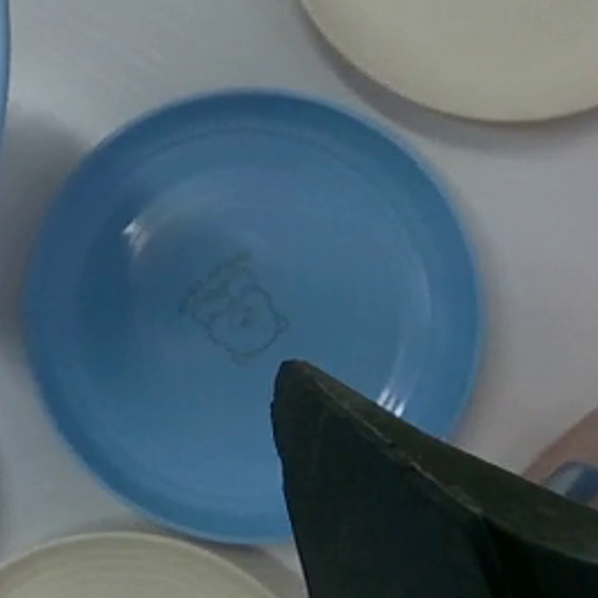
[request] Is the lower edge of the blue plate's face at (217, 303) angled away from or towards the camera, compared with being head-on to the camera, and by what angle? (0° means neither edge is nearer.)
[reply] 2° towards the camera
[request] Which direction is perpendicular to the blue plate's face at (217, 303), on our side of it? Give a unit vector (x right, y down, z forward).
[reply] [0.14, -0.05, -0.99]
